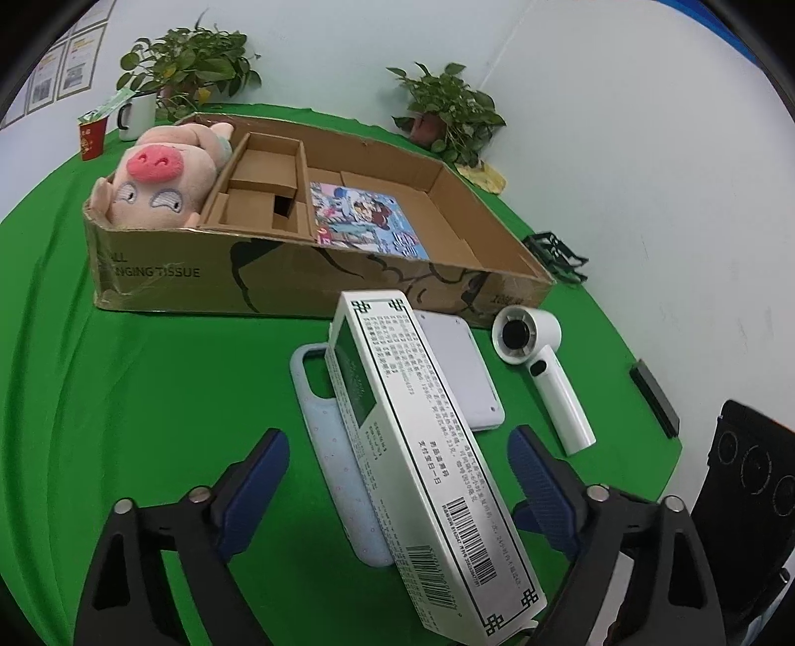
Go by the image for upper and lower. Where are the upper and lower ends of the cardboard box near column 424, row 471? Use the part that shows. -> column 348, row 290 and column 503, row 641
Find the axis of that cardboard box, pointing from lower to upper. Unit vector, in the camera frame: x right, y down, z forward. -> x=-0.37, y=-0.77, z=0.52
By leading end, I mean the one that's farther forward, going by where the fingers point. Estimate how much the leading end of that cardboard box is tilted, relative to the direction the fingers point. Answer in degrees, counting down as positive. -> -44
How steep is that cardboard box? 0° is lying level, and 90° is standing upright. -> 1 degree.
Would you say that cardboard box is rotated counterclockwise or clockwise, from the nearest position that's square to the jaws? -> Counterclockwise.
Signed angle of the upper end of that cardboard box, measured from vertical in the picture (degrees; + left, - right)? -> 24
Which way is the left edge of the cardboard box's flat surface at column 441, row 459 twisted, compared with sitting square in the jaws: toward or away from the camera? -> Toward the camera.
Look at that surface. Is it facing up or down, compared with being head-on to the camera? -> Up.
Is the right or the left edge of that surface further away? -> The right edge.
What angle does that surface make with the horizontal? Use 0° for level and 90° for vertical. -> 7 degrees.
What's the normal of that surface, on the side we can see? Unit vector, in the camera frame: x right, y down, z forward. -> x=0.29, y=-0.62, z=-0.73
